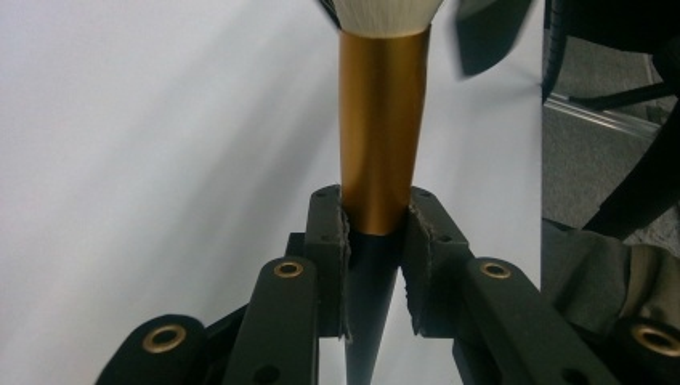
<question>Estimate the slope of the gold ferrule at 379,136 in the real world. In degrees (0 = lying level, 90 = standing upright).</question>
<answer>63°</answer>
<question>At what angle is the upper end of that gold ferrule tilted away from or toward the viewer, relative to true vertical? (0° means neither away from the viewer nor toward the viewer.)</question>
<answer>away by 23°</answer>
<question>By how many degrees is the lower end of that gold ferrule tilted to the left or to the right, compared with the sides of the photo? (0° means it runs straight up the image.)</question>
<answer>left by 3°</answer>
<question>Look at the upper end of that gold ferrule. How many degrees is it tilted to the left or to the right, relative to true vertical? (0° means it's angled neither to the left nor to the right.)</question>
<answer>left by 15°</answer>
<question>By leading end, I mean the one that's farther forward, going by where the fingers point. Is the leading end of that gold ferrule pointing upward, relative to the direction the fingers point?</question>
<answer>no</answer>
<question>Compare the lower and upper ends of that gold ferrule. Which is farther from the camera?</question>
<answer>lower</answer>
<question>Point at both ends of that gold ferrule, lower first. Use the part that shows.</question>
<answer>374,234 and 385,29</answer>
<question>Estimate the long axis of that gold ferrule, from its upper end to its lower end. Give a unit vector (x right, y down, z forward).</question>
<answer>x=0.01, y=0.84, z=0.55</answer>
